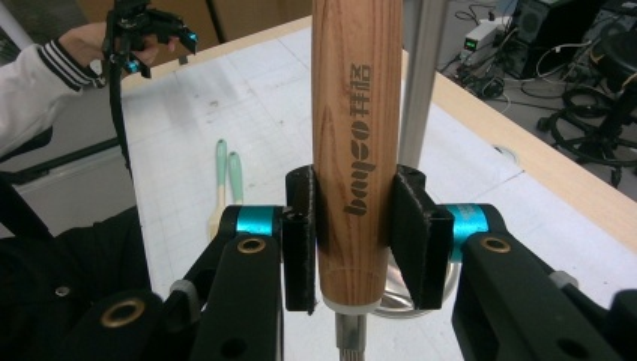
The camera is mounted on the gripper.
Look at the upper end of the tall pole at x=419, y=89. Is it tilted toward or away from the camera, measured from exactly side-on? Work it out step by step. Ends: upper x=431, y=0; lower x=408, y=166
Axis, lower to upper (right, down, forward): (-0.11, -0.65, -0.75)
Result: toward
